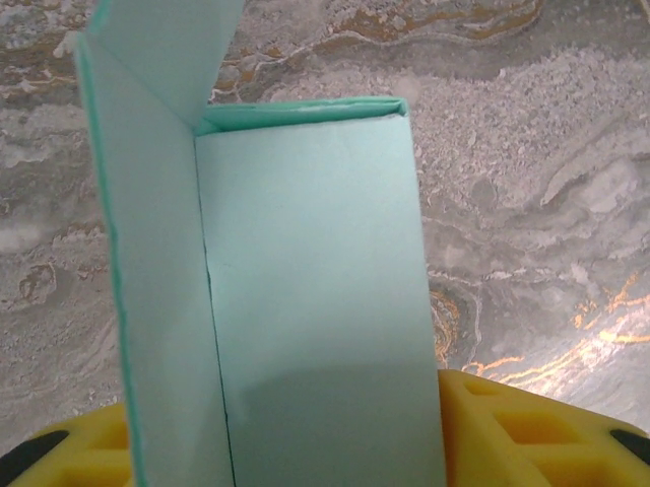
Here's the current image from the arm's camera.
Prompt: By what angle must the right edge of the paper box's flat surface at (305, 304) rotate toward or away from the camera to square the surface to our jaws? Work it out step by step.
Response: Normal (right, down, forward): [0.01, 0.02, -1.00]
Line between the fingertips: [1.00, 0.00, -0.03]
Result: turn it 2° toward the camera

